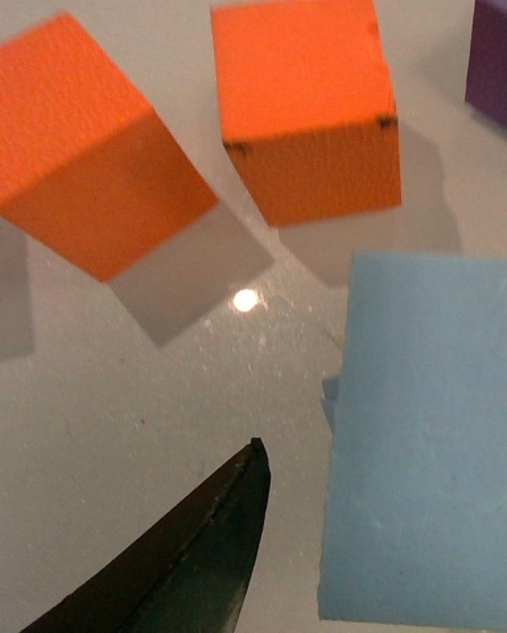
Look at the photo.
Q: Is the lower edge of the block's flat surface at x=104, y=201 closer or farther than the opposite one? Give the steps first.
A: Normal (right, down, forward): (0.58, 0.72, -0.38)
Result: farther
